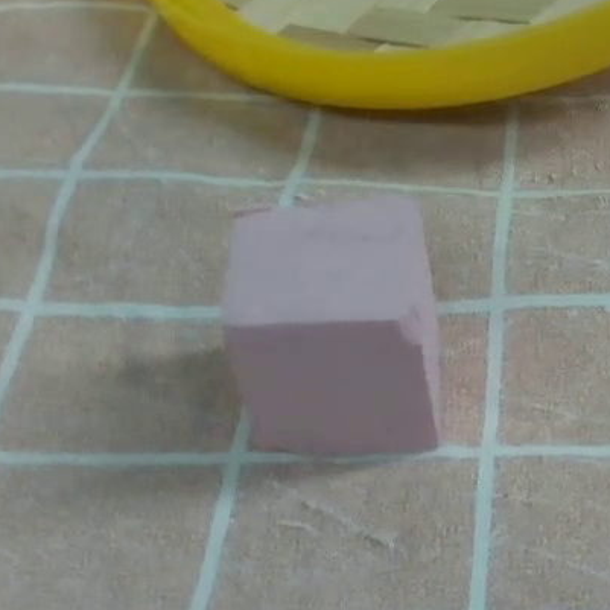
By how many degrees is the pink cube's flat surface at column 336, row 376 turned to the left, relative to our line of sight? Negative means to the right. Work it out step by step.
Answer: Normal (right, down, forward): (-0.12, 0.66, -0.74)
Result: 8
